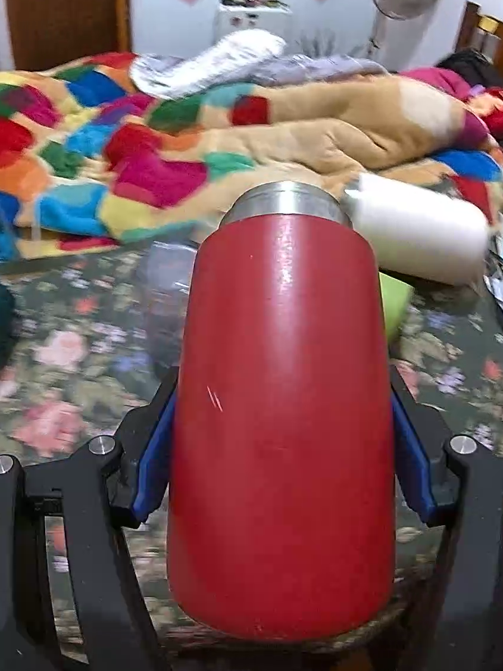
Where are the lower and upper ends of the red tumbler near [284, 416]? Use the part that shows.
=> [276, 642] and [291, 182]
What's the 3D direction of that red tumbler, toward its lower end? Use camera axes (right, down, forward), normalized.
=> (-0.06, 0.95, -0.31)
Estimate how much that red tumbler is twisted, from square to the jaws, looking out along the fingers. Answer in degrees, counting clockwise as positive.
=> 2
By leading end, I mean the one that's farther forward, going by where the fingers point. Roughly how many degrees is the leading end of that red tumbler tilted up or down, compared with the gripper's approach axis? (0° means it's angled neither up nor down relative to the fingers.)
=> 48° up.
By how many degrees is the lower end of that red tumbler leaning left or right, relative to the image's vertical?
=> 2° left.
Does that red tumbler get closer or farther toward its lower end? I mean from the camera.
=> Closer.
